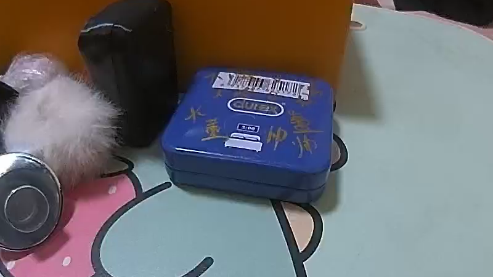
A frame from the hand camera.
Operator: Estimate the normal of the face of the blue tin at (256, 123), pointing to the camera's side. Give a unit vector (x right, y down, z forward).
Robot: x=0.03, y=-0.74, z=-0.67
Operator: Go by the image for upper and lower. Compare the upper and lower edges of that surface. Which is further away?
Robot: Upper.
